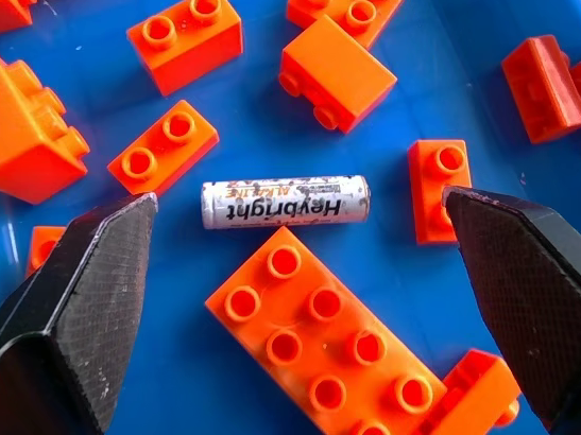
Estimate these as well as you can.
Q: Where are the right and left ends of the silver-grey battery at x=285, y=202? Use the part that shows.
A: x=370, y=198 and x=201, y=207
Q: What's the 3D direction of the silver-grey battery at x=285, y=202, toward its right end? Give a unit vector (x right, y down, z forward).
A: [0.99, -0.06, 0.13]
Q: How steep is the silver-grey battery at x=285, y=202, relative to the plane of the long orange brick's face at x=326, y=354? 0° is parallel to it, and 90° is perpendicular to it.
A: 1°
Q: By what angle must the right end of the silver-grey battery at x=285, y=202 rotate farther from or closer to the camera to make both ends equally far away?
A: turn it 7° closer to the camera
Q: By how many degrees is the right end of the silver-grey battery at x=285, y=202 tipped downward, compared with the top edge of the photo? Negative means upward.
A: -3
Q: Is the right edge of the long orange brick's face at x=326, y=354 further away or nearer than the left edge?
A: further away
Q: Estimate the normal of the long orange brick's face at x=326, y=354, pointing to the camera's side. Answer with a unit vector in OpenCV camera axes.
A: [0.10, -0.18, -0.98]
